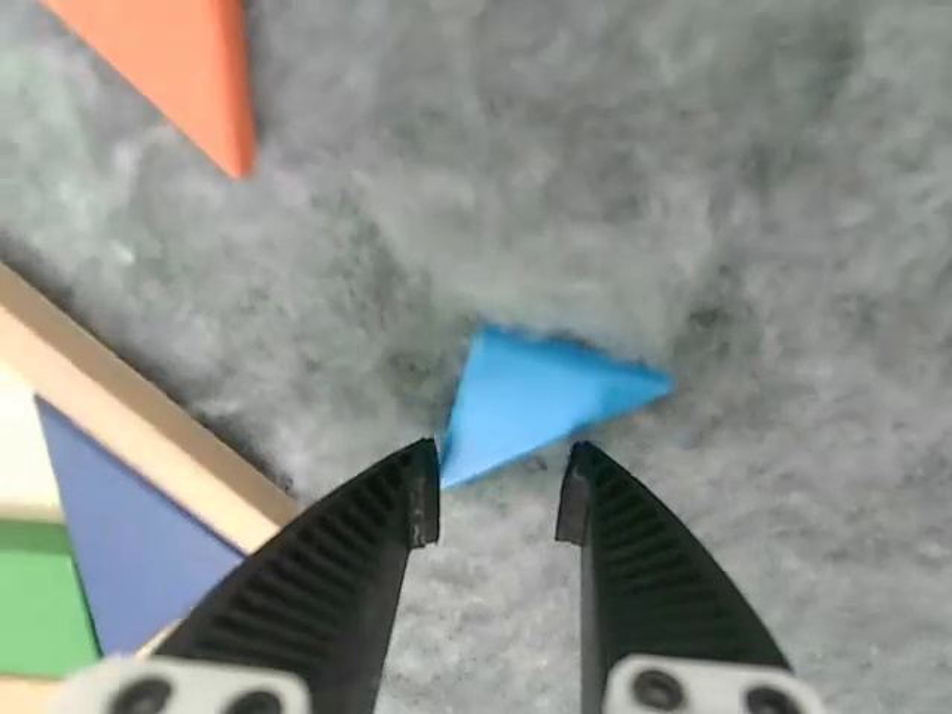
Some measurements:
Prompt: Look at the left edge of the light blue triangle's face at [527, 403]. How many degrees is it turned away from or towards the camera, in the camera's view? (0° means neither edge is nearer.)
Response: 0 degrees.

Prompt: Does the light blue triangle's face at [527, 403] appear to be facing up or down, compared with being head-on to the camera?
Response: Down.

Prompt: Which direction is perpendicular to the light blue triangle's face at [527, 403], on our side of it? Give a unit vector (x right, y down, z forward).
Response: (-0.08, 0.41, -0.91)

